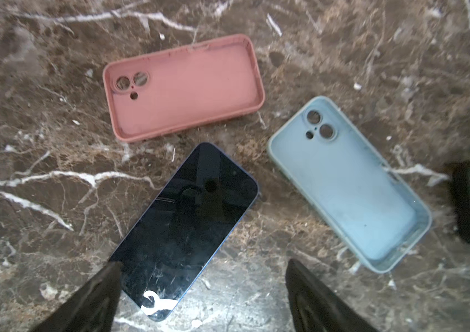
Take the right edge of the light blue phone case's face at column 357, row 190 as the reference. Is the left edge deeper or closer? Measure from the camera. Closer
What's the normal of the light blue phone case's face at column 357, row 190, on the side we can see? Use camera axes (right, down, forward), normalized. [0.16, -0.09, -0.98]
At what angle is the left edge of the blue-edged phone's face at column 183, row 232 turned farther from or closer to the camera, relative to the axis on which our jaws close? 1 degree farther
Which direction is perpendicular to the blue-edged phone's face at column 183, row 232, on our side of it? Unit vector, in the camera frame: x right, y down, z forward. [0.15, -0.08, -0.99]
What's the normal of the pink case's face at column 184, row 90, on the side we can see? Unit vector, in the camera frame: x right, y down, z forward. [0.17, -0.10, -0.98]
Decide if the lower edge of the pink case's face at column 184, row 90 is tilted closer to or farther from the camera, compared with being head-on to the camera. Closer
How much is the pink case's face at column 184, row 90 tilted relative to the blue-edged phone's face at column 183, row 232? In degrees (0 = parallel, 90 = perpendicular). 2 degrees
